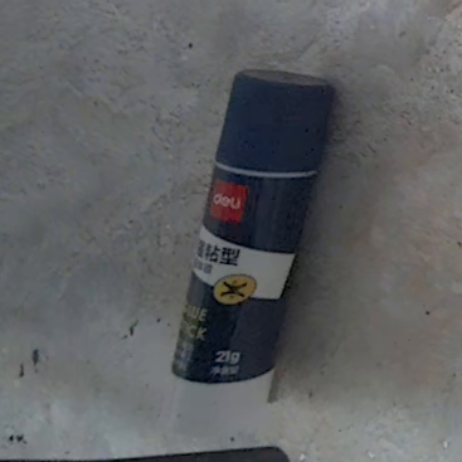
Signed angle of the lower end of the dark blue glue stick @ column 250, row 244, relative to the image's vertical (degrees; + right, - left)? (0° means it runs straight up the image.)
-14
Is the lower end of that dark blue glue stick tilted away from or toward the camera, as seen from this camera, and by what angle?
Away from the camera by 16°.
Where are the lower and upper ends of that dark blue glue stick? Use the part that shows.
column 202, row 435 and column 295, row 73
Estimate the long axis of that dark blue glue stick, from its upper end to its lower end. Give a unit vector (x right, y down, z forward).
[-0.16, 0.95, 0.26]
